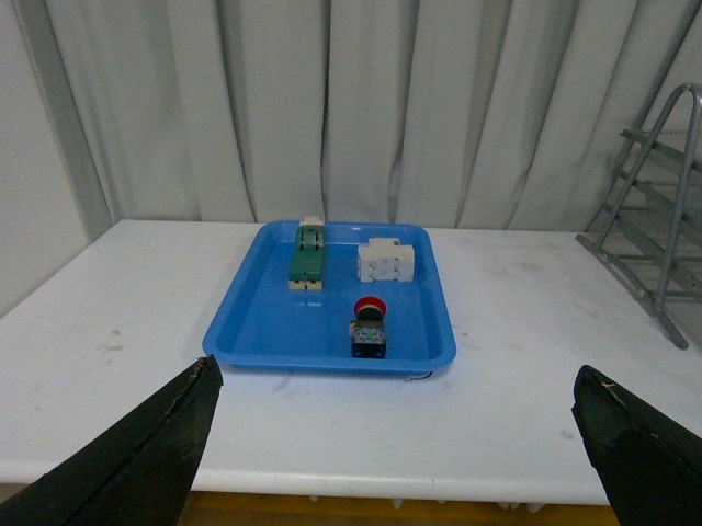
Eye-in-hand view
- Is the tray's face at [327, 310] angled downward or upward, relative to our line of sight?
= Upward
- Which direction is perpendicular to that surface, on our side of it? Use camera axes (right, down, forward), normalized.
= [0.02, -0.86, -0.51]
